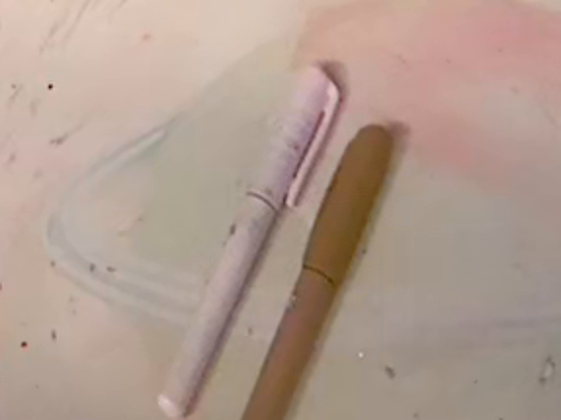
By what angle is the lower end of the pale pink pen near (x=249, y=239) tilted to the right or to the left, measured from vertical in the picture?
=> To the left by 26°.
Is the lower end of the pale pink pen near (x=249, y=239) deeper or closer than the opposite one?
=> Closer.
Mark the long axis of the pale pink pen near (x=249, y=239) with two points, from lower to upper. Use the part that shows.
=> (x=166, y=413) and (x=329, y=72)
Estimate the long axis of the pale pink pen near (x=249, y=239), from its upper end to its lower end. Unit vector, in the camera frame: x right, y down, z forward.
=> [-0.46, 0.82, -0.35]
